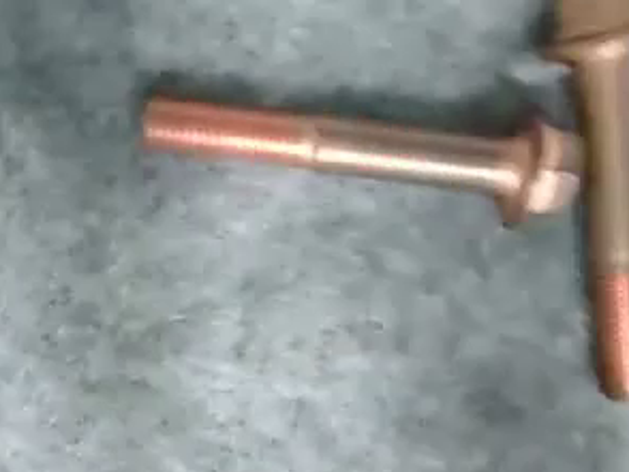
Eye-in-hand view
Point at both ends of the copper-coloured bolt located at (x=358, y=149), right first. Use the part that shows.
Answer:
(x=579, y=178) and (x=142, y=120)
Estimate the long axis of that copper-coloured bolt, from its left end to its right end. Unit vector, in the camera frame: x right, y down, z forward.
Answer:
(0.98, 0.13, 0.12)
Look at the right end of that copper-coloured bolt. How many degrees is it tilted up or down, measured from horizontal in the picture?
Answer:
8° down.
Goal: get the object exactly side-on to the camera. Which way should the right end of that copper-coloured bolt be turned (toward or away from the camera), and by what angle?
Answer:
Turn it 9° toward the camera.
